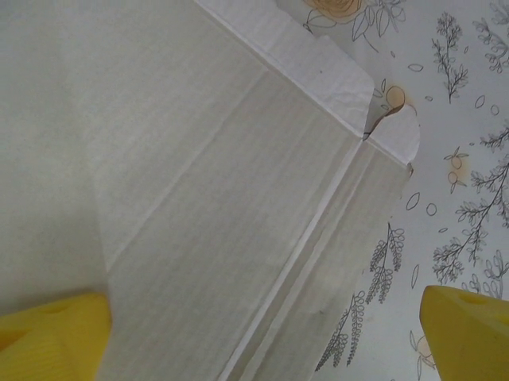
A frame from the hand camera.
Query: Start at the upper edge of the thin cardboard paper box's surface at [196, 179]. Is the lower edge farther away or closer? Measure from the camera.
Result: Closer
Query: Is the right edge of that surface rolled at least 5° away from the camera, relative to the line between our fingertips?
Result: Yes
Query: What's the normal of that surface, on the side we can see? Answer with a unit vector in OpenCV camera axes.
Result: x=0.29, y=-0.18, z=-0.94
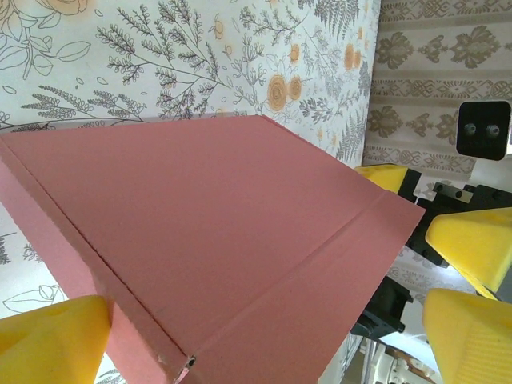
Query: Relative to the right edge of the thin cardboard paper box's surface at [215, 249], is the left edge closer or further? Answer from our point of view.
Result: Closer
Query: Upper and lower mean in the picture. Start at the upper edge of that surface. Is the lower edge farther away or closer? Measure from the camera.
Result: Closer
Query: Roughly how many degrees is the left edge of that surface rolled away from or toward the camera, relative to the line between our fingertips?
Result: Toward by 18°
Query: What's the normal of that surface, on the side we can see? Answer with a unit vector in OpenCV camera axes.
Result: x=0.29, y=-0.81, z=-0.50
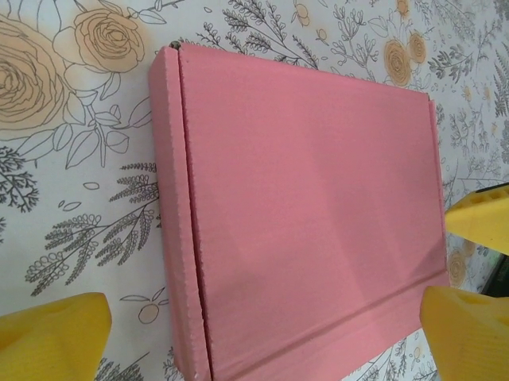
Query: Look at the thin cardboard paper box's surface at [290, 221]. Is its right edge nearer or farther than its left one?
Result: Farther
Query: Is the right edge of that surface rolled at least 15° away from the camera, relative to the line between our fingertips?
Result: Yes
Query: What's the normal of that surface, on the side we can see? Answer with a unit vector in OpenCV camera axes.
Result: x=0.56, y=-0.09, z=-0.82
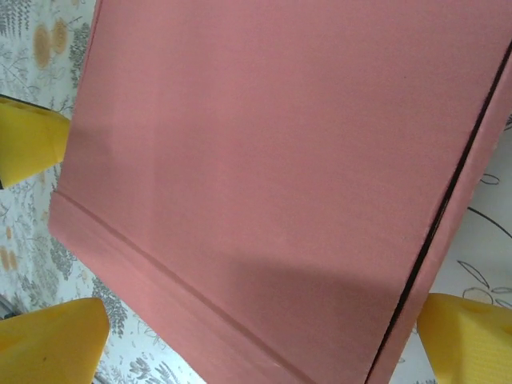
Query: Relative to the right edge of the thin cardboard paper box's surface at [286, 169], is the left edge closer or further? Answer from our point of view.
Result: Further
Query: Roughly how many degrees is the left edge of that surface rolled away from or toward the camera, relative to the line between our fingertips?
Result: Away by 34°
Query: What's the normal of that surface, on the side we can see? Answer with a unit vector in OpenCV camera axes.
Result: x=-0.57, y=-0.05, z=-0.82
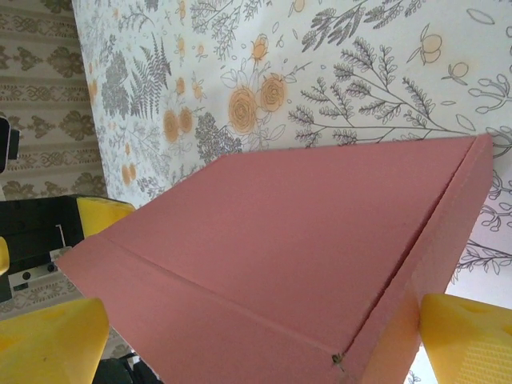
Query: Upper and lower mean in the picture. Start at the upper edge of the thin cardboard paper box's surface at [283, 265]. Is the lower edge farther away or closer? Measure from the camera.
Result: Closer
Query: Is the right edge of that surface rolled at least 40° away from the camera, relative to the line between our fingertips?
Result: No
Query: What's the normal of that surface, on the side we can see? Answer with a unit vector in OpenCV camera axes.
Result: x=-0.32, y=-0.88, z=-0.36
